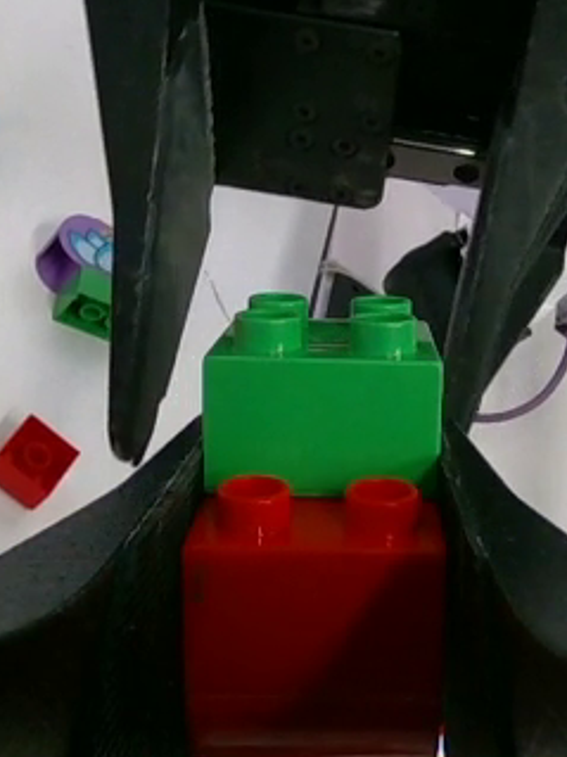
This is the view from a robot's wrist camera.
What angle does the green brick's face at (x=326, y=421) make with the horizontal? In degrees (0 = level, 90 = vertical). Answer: 58 deg.
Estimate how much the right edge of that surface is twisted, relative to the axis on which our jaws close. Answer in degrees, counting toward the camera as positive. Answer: -1
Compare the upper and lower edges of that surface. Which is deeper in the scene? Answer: Lower.
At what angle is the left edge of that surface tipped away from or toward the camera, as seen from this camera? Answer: Away by 2 deg.
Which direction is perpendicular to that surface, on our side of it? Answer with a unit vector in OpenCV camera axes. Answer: [-0.07, 0.14, -0.99]
